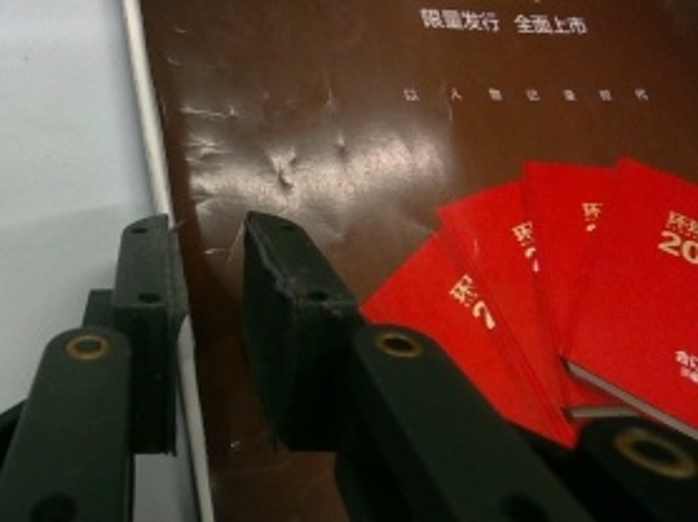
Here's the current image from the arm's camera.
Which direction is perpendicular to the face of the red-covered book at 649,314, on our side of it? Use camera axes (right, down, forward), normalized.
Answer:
(0.43, -0.26, -0.87)
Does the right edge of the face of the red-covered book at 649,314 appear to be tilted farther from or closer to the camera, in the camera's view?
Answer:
Farther
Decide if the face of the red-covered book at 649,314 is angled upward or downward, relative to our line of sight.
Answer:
Up
